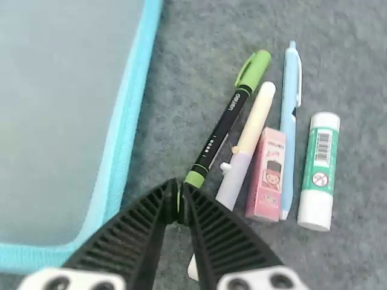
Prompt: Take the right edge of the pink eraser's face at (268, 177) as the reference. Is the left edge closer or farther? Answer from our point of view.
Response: Closer.

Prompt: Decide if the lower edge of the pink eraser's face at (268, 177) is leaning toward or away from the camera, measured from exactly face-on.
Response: Toward.

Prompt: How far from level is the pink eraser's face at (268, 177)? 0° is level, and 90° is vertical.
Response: 5 degrees.

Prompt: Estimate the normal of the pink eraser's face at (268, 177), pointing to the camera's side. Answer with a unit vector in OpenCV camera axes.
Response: x=0.20, y=-0.34, z=-0.92

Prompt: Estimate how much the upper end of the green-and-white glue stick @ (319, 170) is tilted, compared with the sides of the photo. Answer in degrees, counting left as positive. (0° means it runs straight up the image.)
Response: -7

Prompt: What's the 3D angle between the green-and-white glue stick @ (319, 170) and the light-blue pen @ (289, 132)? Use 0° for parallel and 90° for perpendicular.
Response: 7 degrees.

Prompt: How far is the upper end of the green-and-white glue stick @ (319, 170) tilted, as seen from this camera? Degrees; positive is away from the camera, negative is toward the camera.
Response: 22

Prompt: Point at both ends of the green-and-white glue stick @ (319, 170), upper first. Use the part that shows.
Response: (326, 112) and (312, 230)

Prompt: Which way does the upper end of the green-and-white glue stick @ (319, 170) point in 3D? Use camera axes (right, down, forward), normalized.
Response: x=0.27, y=-0.90, z=0.35

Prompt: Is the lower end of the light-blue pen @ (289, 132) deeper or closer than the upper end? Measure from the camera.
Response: Closer.

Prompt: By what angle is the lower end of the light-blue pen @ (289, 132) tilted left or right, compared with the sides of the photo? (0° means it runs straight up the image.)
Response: 2 degrees left.

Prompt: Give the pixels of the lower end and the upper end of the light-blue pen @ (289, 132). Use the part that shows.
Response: (286, 220) and (293, 41)

